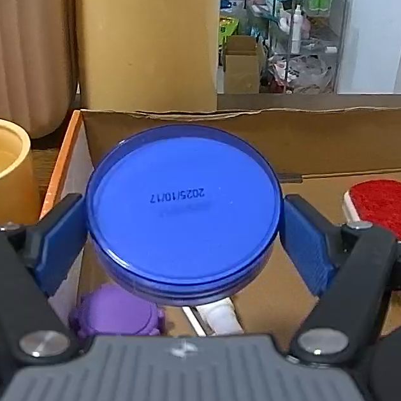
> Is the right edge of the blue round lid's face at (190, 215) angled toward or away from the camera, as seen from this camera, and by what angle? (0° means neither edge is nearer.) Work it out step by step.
Normal (right, down, forward): (-0.01, -0.61, -0.79)
Result: 2° toward.
